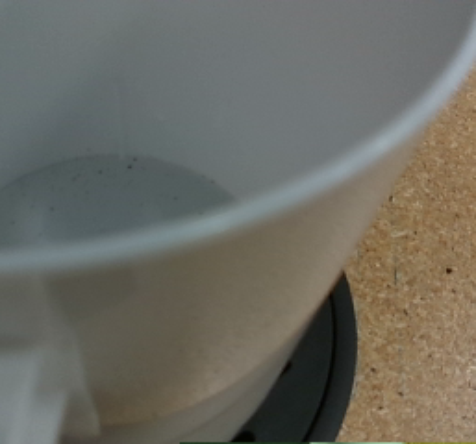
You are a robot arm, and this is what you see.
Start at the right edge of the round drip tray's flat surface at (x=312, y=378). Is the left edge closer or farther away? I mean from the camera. closer
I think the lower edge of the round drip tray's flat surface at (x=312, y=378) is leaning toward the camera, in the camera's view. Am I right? yes
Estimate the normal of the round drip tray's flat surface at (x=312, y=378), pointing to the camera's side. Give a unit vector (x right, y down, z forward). (0.14, -0.58, -0.80)
